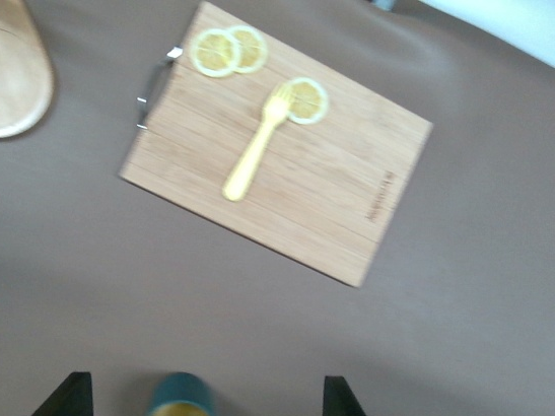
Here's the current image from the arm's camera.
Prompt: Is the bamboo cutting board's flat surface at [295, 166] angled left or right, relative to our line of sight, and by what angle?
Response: 16° right.

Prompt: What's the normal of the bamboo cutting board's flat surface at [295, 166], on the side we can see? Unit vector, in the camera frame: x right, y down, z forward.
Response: x=0.23, y=-0.06, z=-0.97

